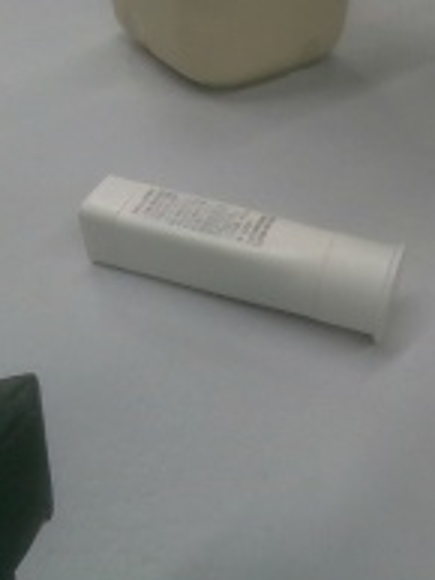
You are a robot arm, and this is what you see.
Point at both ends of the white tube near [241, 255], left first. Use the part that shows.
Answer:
[78, 211] and [396, 297]
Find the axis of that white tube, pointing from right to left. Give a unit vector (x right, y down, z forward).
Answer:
x=-0.92, y=-0.26, z=0.30
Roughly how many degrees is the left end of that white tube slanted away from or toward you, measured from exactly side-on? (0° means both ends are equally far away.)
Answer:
17° away.
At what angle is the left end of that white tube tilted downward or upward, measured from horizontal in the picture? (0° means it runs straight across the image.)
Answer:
15° up.
